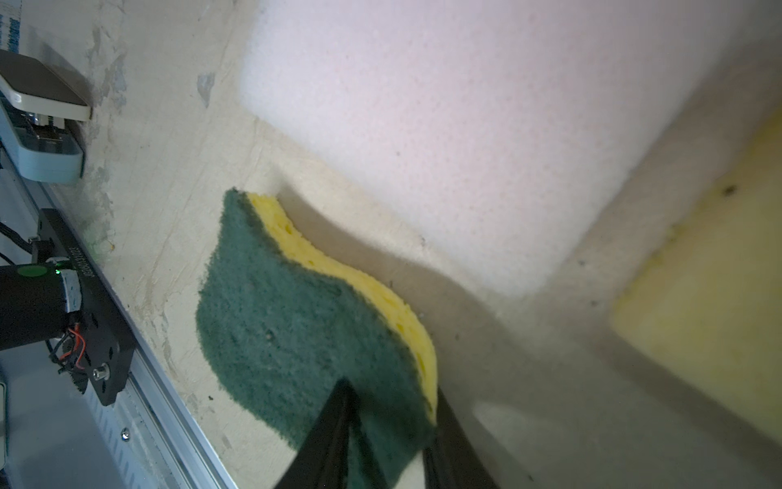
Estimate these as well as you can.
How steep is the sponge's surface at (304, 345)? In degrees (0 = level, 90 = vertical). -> 1 degree
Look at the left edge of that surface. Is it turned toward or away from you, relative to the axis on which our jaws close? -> Away from me
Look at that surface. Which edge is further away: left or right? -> The left edge
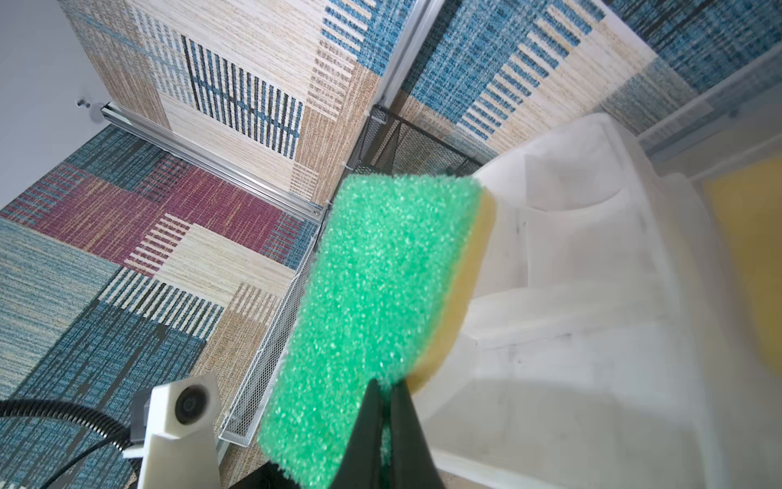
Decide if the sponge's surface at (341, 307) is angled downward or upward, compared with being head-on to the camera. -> Upward
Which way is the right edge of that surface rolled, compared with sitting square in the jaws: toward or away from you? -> Toward me
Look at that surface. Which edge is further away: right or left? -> The left edge
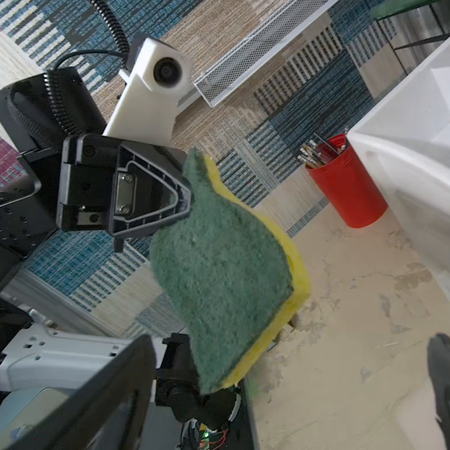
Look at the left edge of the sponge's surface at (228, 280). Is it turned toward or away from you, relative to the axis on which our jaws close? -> Away from me
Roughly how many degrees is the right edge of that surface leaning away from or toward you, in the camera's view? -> 49 degrees toward me
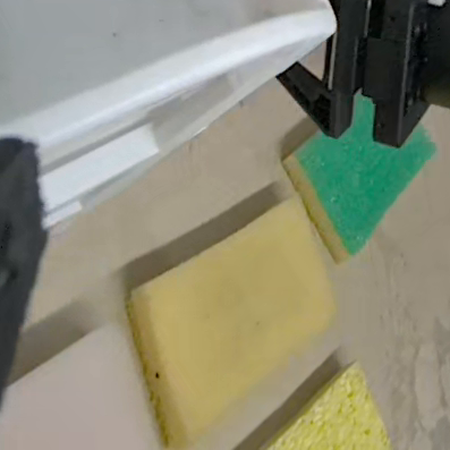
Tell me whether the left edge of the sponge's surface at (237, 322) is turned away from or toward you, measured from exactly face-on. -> Toward me
